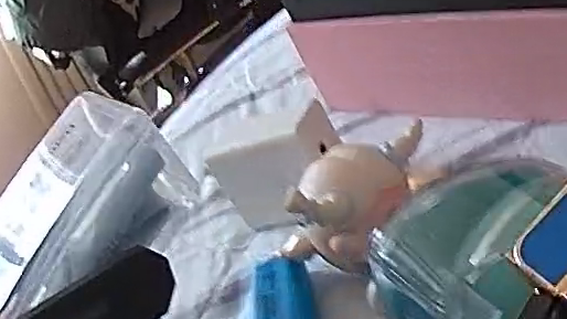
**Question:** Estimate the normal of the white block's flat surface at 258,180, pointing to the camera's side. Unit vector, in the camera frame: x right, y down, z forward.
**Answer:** (-0.43, 0.57, -0.70)

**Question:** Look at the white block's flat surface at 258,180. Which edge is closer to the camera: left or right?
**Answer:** right

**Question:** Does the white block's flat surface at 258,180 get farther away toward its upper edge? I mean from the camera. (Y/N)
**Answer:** N

